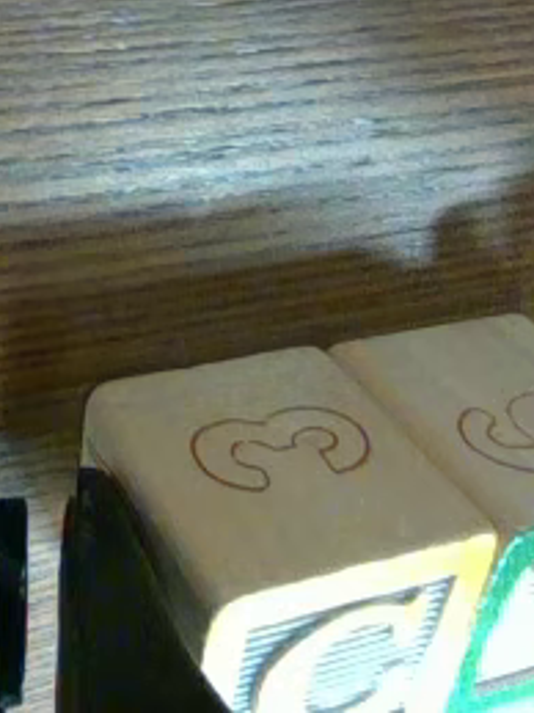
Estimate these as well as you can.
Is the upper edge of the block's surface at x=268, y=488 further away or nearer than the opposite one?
Further away
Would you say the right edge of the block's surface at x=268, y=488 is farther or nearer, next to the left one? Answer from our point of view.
Farther
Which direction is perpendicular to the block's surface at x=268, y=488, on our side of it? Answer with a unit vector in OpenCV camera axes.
x=0.15, y=-0.76, z=-0.63
